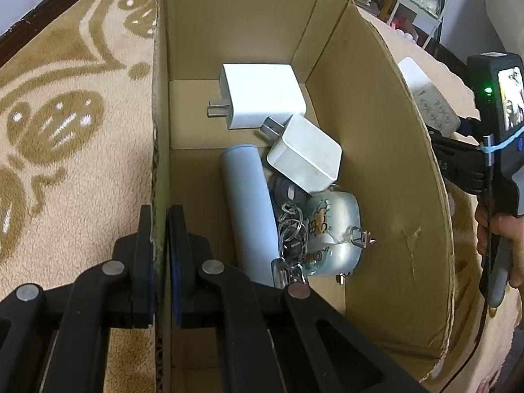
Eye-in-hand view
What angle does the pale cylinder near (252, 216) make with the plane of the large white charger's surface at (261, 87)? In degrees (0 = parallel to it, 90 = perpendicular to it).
2°.
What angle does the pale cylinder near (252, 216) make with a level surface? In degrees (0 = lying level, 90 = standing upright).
1°.
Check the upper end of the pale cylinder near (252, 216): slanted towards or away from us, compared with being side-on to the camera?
Away from us.
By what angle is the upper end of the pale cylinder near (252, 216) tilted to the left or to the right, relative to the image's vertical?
To the left by 9°.
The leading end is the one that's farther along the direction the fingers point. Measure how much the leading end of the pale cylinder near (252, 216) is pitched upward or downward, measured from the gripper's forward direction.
Upward by 46°.
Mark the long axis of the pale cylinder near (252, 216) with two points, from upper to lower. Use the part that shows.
(239, 145) and (262, 288)
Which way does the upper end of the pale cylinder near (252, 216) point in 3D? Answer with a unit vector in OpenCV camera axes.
(-0.20, -0.95, 0.25)
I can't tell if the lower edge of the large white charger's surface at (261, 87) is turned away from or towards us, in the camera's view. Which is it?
Towards us.
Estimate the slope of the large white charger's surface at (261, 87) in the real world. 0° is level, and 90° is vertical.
4°.
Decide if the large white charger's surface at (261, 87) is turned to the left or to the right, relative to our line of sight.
To the right.
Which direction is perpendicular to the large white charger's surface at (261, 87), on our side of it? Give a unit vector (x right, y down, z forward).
(0.27, -0.26, -0.93)
